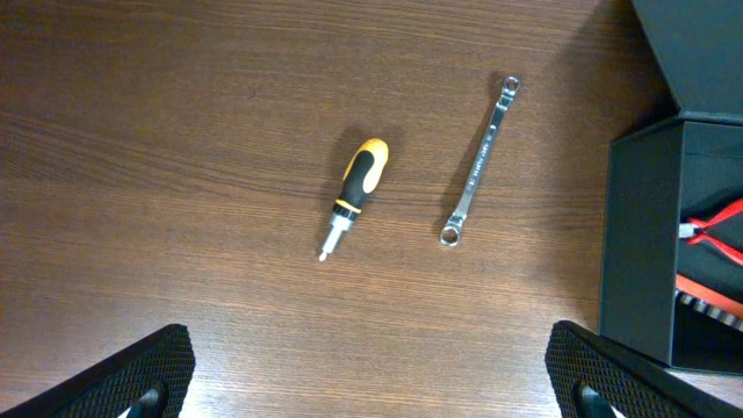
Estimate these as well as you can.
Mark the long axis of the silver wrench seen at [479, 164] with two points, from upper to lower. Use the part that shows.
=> [513, 76] and [447, 245]
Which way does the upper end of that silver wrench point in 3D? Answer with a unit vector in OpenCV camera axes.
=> [0.38, -0.92, 0.08]
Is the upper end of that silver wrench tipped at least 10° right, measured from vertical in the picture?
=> Yes.
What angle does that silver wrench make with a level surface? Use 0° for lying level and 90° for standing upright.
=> 2°.
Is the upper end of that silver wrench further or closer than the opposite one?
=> Further.
